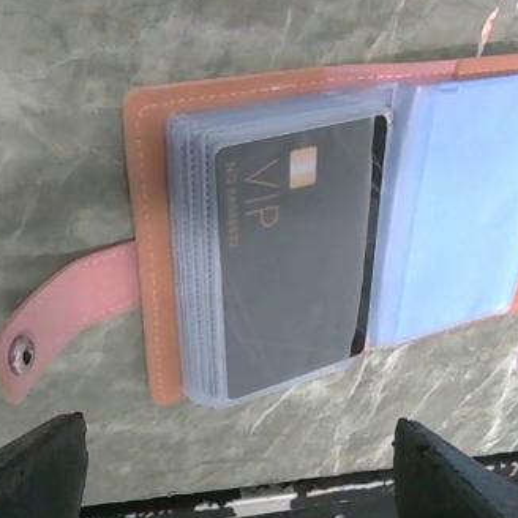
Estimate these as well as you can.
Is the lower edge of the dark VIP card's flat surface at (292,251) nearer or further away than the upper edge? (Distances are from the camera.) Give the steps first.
Normal (right, down, forward): x=0.44, y=0.44, z=-0.79
Result: Further away
